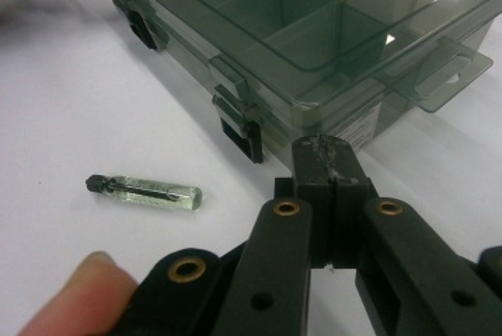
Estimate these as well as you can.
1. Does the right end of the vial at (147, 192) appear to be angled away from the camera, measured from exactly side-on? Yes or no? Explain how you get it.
Ends: right (201, 199); left (85, 183)
Axis, left to right (right, down, forward): x=0.95, y=0.12, z=-0.27
Result: no
